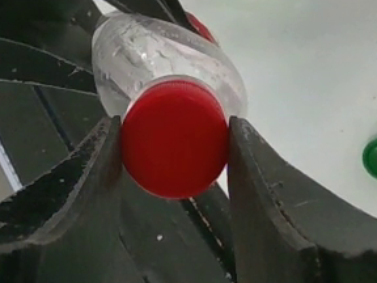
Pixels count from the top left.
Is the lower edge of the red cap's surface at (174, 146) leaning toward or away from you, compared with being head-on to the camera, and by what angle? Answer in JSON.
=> {"direction": "away", "degrees": 17}
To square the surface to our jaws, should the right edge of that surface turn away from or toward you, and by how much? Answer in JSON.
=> {"turn": "toward", "degrees": 2}
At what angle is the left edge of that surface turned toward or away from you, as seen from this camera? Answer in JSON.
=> {"direction": "toward", "degrees": 2}
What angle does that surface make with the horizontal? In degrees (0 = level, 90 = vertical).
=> 31 degrees
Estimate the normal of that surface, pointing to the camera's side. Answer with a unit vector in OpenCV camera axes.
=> (0.05, 0.29, -0.96)
